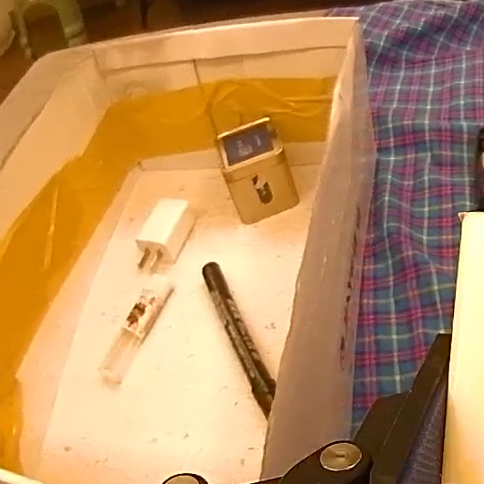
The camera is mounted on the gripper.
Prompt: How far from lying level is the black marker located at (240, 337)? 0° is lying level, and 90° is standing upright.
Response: 1 deg

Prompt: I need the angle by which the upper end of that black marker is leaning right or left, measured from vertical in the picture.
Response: 24 deg left

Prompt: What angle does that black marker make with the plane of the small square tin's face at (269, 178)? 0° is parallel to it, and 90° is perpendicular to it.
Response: 83 deg

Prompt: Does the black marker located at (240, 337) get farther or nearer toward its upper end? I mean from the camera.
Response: Farther

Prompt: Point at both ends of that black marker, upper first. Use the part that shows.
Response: (208, 262) and (276, 410)

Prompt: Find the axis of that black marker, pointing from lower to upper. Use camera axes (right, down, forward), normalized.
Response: [-0.30, -0.62, 0.73]

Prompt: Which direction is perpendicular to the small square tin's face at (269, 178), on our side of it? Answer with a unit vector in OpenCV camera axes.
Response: [0.17, 0.65, -0.74]

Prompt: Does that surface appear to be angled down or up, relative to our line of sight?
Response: Down

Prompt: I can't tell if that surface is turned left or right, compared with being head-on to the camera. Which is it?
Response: Right

